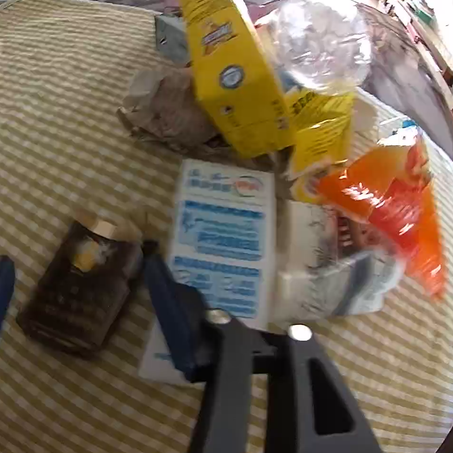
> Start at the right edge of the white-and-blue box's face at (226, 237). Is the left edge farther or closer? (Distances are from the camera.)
closer
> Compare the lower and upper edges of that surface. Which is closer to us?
the lower edge
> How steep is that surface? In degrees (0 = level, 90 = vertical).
5 degrees
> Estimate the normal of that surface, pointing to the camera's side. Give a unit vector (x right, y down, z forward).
[0.19, -0.39, -0.90]
